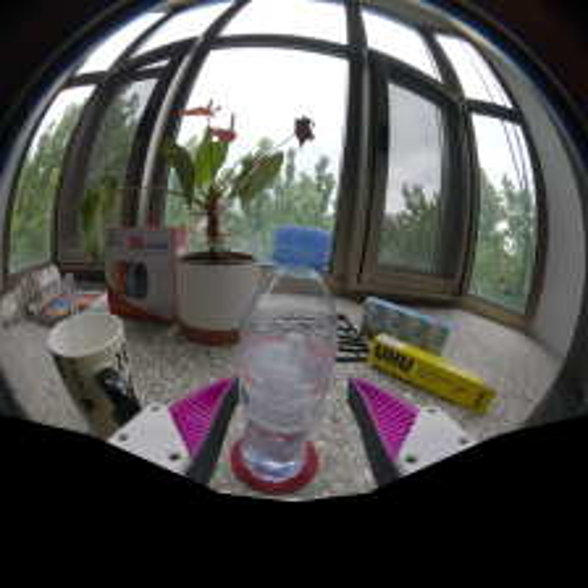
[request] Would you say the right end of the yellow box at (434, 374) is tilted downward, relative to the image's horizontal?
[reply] Yes.
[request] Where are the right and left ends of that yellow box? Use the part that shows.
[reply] (492, 400) and (373, 344)
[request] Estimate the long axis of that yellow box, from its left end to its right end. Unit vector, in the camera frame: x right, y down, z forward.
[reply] x=0.70, y=0.32, z=-0.64
